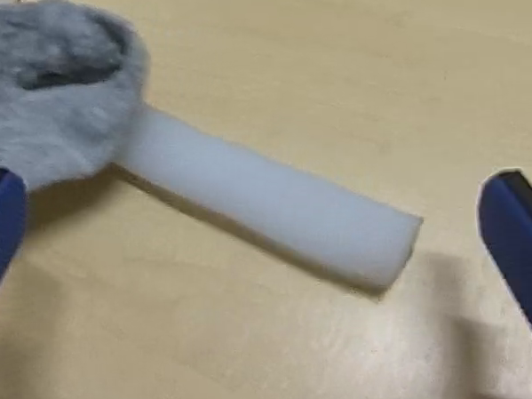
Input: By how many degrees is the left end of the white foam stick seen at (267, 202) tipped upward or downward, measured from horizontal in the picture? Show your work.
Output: Ends: left (130, 134); right (407, 262)
Result: 25° up
